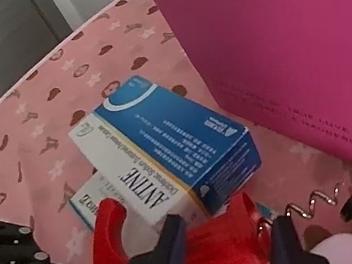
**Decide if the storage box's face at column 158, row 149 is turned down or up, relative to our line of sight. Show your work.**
Normal (right, down, forward): x=-0.43, y=-0.65, z=-0.62
Result: Up

